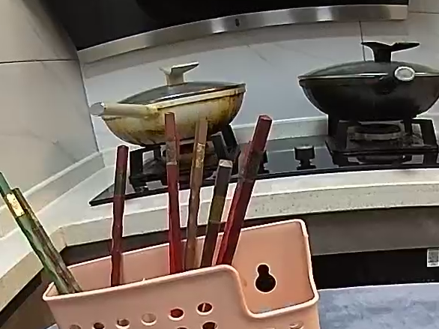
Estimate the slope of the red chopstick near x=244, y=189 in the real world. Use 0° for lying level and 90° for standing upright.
65 degrees
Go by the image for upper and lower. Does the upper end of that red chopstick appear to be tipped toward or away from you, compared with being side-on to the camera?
Toward
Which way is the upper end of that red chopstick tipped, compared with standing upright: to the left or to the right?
Right
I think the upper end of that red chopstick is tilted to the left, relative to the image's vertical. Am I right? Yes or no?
No
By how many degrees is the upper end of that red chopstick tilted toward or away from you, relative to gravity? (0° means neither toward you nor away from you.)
Toward by 6 degrees
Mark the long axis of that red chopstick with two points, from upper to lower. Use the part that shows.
x=266, y=115 and x=223, y=265
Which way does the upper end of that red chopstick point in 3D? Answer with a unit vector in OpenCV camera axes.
(0.23, -0.94, -0.26)
